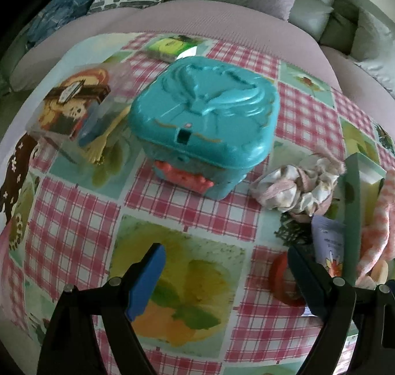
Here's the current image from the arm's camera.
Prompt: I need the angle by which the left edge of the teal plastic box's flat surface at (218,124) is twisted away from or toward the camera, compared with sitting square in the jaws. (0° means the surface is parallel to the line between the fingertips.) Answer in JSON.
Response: {"direction": "toward", "degrees": 10}

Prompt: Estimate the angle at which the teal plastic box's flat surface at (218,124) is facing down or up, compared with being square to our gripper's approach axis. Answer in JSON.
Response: {"direction": "up", "degrees": 27}

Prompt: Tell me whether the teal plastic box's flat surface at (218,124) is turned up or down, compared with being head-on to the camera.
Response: Up

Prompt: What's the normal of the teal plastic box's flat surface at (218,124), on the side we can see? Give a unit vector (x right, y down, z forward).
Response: [0.03, -0.26, -0.97]

